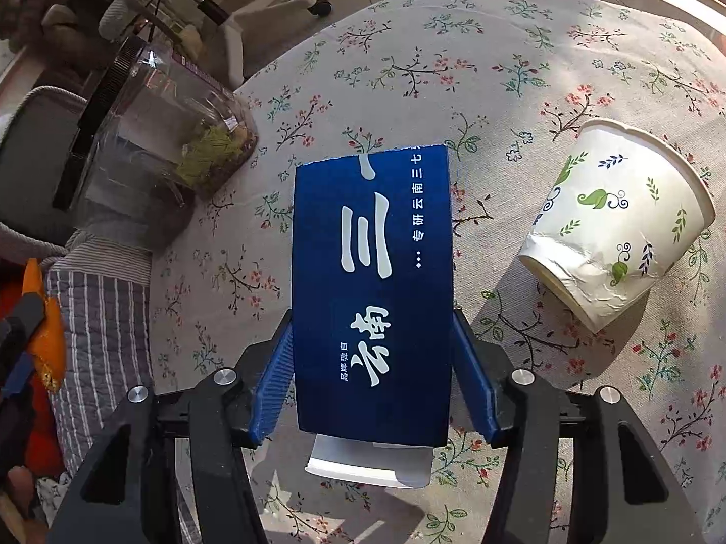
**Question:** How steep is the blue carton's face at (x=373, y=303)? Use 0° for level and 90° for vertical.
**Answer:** 13°

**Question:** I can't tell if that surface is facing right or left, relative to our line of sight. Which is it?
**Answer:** left

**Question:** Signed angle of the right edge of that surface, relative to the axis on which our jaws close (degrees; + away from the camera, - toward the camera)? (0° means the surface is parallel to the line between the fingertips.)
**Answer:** -12

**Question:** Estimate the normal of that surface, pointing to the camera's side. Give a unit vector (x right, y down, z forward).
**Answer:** (-0.25, -0.04, -0.97)

